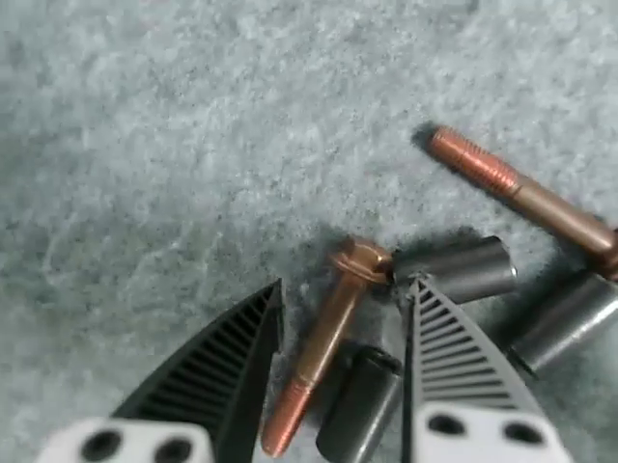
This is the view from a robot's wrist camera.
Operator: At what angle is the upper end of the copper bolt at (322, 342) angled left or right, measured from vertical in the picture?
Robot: 26° right
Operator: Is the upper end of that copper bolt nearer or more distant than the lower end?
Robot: Nearer
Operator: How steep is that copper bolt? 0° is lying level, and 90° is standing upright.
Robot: 1°
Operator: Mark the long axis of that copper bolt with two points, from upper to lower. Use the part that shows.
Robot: (370, 242) and (268, 454)
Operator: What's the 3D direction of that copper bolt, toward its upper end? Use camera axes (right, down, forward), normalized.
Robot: (0.42, -0.90, -0.12)
